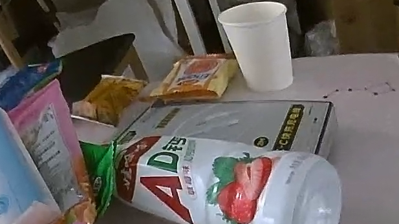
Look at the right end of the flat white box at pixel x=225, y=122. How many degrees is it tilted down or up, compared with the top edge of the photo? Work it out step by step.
Ends: right x=335, y=131; left x=113, y=121
Result: Down by 3°.
